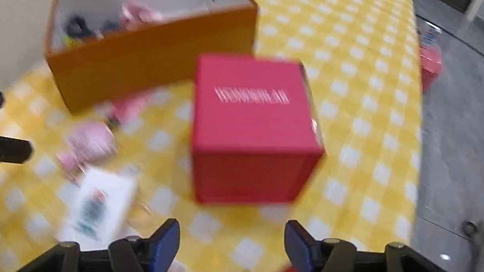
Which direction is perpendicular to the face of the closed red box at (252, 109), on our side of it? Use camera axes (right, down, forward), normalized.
(0.08, -0.58, -0.81)

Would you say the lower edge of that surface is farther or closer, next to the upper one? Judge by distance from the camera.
closer

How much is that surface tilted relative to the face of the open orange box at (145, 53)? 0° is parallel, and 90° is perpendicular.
89 degrees

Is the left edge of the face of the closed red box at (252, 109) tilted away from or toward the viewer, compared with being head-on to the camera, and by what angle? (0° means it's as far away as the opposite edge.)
toward by 8 degrees

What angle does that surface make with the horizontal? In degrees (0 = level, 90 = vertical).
1 degree

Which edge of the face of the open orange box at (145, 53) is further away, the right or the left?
right

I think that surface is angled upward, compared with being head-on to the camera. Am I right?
nope

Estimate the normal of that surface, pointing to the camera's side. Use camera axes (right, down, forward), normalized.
(0.41, 0.75, -0.52)

